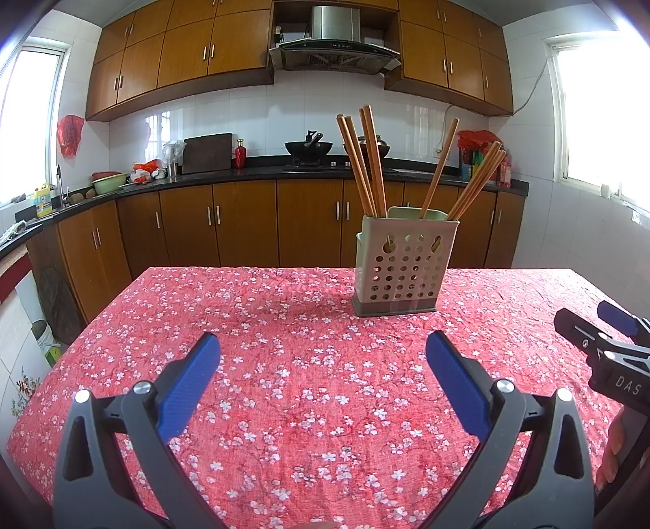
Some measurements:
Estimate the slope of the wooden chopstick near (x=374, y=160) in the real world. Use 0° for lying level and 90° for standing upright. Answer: 58°.
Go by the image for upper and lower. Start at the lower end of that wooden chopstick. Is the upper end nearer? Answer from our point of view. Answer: Yep.
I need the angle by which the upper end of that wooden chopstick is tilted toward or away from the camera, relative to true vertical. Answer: Toward by 30°.
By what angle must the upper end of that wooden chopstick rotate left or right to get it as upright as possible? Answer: Turn it right by 13°.
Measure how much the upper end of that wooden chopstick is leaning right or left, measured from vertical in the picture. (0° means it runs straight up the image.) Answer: Left by 10°.
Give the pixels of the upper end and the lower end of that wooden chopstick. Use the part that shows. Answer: (x=364, y=105) and (x=383, y=217)
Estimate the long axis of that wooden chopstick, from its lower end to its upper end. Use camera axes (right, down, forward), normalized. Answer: [-0.26, -0.60, -0.76]
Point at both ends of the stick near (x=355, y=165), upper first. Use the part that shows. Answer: (x=339, y=114) and (x=369, y=217)
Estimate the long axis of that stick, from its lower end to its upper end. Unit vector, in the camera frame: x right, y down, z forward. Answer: [-0.31, -0.69, -0.65]
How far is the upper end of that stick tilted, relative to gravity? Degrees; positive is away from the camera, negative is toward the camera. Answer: -22
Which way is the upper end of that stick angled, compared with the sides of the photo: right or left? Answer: Left.
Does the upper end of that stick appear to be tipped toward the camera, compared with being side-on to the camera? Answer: Yep.
